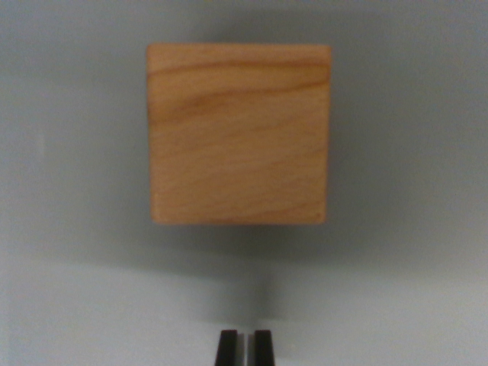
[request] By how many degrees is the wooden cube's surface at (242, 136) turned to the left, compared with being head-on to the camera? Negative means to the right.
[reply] 0
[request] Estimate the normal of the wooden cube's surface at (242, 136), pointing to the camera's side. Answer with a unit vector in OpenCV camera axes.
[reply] (0.01, 0.08, -1.00)
